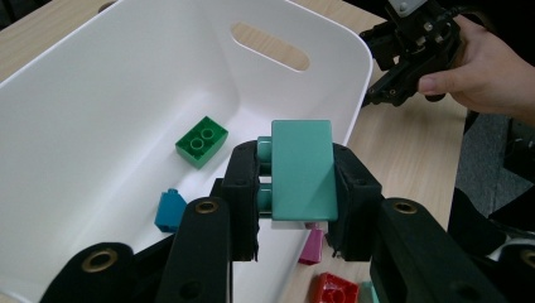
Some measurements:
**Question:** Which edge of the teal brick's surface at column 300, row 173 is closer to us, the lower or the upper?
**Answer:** Lower

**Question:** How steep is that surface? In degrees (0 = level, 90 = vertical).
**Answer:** 13°

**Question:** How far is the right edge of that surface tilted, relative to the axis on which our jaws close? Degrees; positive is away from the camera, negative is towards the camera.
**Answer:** -4

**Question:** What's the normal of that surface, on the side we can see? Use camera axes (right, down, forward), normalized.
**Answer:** (-0.06, -0.39, -0.92)

